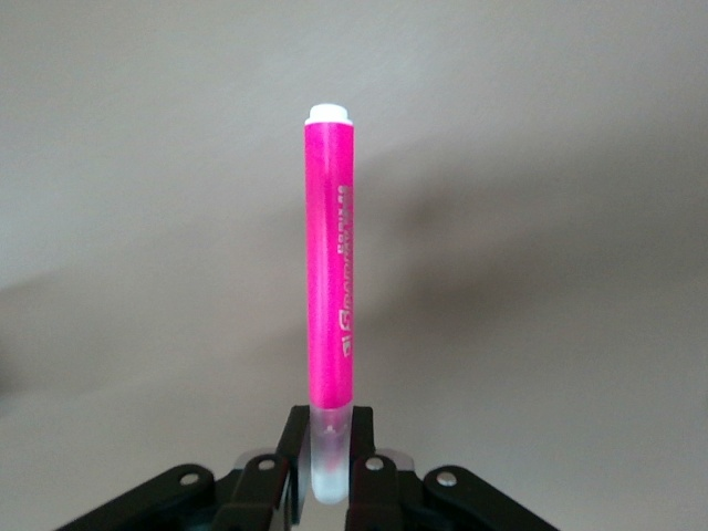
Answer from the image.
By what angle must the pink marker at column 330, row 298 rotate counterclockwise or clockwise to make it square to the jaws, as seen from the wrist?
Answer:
turn it counterclockwise by 3°
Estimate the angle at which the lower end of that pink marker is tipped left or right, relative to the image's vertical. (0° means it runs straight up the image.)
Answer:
0°
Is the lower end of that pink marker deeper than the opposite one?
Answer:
yes
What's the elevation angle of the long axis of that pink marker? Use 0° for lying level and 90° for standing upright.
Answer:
2°
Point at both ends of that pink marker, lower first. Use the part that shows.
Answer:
column 329, row 502 and column 332, row 104
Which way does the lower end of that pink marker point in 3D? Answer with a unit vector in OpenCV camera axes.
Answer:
x=-0.02, y=0.96, z=0.28
